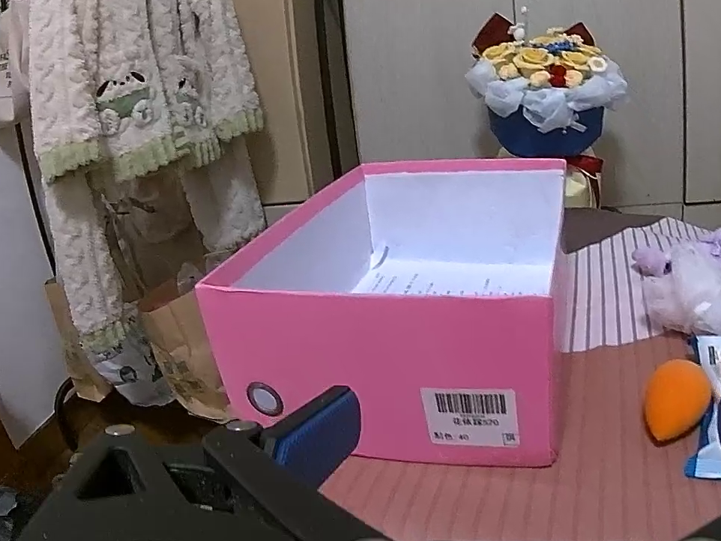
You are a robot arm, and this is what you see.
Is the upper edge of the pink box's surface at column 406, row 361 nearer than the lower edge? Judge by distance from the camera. yes
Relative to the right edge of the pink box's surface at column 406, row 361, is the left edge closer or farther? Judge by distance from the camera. farther
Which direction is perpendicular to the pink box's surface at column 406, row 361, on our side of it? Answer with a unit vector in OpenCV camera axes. x=-0.36, y=0.42, z=-0.84
